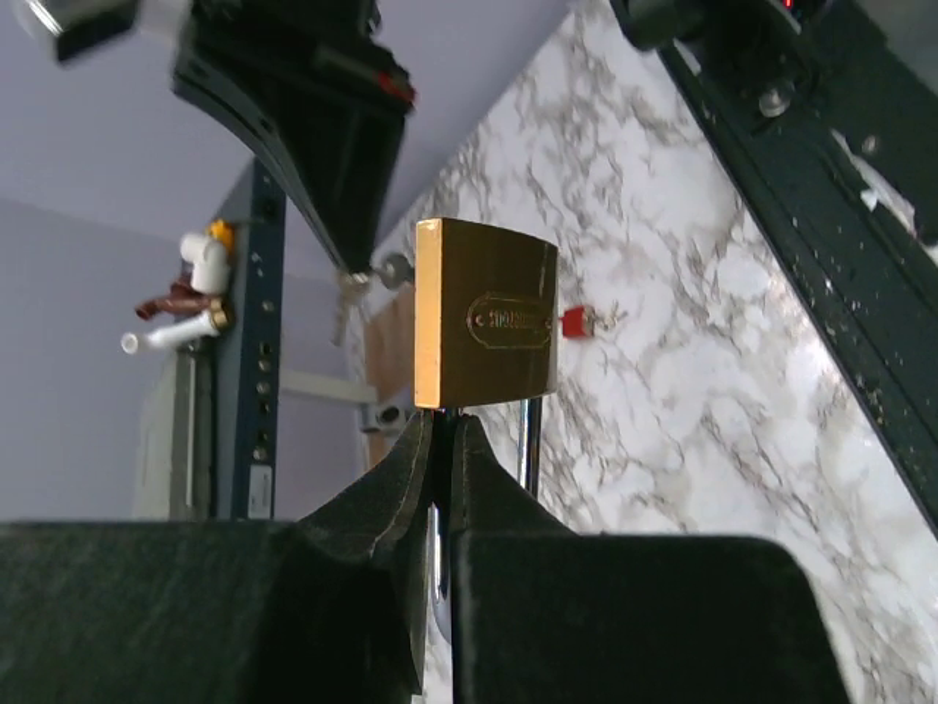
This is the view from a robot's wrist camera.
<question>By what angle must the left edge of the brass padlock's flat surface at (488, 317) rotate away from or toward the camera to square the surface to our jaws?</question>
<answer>turn it away from the camera by 44°</answer>
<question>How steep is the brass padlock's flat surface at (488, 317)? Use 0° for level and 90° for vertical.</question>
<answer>84°</answer>
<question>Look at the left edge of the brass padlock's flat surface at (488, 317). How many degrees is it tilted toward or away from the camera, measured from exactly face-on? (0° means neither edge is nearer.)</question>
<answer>toward by 45°</answer>
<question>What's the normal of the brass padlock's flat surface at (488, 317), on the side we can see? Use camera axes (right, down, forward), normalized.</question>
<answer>(0.69, 0.02, -0.73)</answer>
